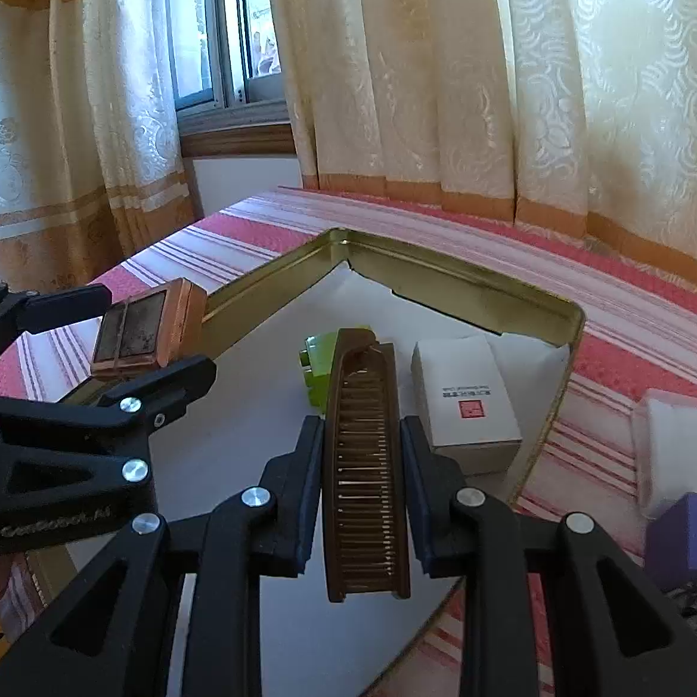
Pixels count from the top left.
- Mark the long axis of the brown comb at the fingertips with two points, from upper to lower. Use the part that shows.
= (360, 328) and (366, 601)
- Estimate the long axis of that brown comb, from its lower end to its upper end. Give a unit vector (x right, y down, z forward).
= (0.01, -0.71, 0.70)
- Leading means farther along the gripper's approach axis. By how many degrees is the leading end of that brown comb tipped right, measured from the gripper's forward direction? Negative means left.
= -1
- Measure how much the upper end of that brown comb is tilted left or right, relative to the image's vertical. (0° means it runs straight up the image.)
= left by 1°
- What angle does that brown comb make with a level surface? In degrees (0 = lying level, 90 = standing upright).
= 3°
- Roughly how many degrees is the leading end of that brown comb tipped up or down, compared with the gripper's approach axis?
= up by 28°
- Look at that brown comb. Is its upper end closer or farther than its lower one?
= farther
